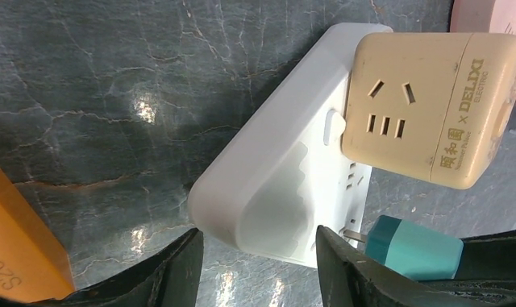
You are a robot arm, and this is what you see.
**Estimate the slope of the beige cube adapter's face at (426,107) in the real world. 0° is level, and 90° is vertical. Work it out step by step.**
Normal (right, down, forward): x=-0.68, y=0.24, z=-0.70
Up: x=0.57, y=0.26, z=-0.77
Result: 78 deg.

